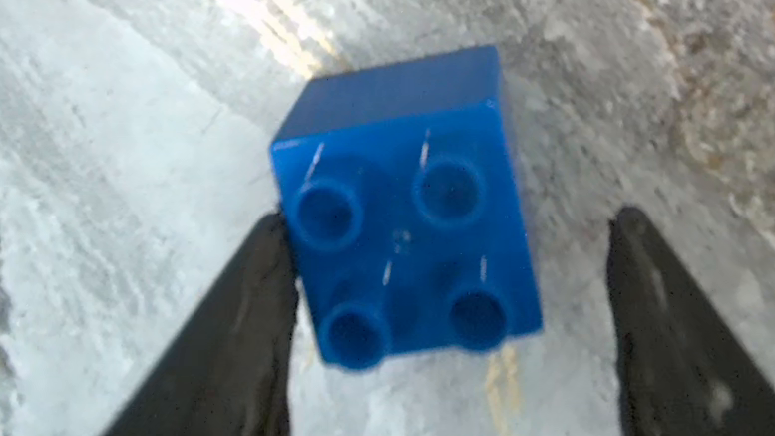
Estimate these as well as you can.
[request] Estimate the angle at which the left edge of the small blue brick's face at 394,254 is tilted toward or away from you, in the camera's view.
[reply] 11° away
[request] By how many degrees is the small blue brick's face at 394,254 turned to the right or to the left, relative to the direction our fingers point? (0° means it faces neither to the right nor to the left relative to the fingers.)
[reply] 6° left
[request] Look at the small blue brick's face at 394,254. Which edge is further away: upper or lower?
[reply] lower
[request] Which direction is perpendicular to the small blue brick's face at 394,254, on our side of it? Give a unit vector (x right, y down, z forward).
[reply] [-0.19, 0.38, -0.90]
